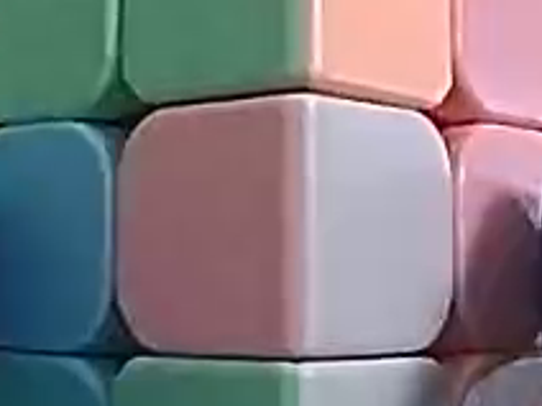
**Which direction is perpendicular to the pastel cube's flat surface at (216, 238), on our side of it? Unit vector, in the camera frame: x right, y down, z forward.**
x=-0.63, y=0.02, z=-0.78

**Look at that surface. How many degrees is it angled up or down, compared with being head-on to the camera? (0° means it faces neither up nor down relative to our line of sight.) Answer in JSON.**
{"direction": "down", "degrees": 3}

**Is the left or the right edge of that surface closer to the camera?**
The right edge.

